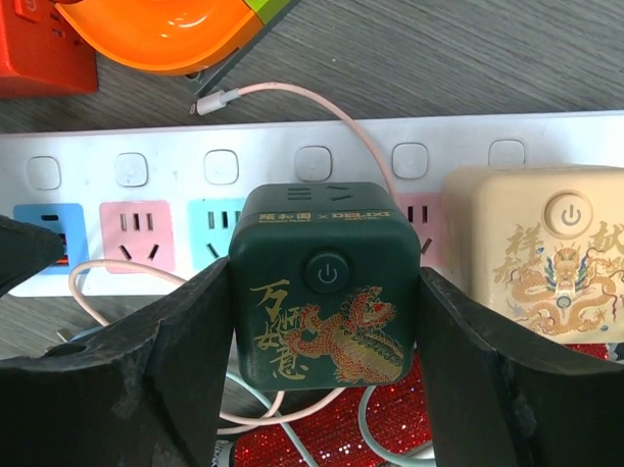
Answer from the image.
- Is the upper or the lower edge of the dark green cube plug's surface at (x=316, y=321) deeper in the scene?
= the lower edge
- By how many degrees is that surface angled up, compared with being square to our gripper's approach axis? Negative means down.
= 35
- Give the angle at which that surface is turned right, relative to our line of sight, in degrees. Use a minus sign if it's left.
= 0
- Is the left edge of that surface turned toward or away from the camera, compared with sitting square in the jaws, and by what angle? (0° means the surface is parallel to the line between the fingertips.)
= toward the camera by 2 deg
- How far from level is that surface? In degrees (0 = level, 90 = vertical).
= 9 deg
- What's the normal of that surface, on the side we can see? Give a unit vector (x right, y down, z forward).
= x=-0.01, y=0.29, z=-0.96
